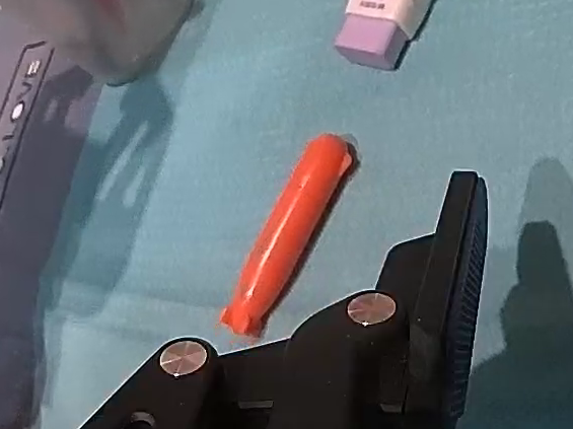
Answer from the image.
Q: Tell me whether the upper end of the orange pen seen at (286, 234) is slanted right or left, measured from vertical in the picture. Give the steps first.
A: Ends: upper (337, 135); lower (238, 334)
Result: right
